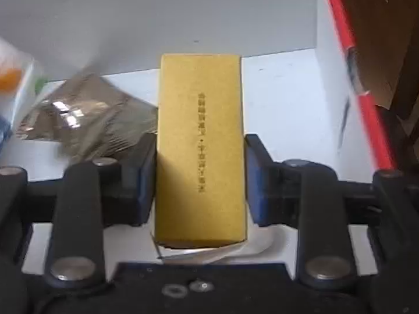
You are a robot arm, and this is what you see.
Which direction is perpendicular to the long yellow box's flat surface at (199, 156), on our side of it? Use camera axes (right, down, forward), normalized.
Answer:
(0.01, -0.27, -0.96)
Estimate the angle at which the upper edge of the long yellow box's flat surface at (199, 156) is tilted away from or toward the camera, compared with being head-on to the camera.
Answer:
Away from the camera by 16 deg
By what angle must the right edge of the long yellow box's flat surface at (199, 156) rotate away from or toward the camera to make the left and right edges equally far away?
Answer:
Turn it away from the camera by 1 deg
